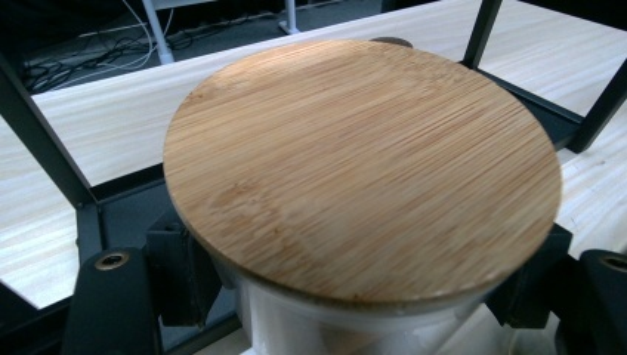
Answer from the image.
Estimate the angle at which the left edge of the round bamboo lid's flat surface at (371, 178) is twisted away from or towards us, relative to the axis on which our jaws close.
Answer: 0°
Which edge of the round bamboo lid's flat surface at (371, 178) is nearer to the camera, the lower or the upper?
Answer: lower
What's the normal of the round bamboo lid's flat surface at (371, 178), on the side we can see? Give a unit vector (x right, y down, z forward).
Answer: (0.00, -0.66, -0.75)
